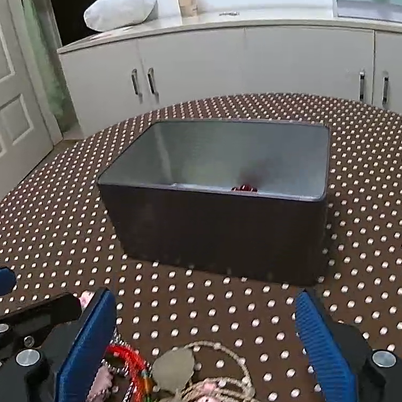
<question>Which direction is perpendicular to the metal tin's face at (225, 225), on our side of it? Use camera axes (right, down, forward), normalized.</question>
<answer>(-0.35, 0.59, -0.73)</answer>
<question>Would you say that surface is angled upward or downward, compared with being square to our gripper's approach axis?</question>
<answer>Down</answer>
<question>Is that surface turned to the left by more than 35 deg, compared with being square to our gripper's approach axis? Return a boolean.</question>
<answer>False</answer>
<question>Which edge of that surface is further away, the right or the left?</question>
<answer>Left</answer>
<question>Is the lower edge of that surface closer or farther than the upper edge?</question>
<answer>Farther</answer>
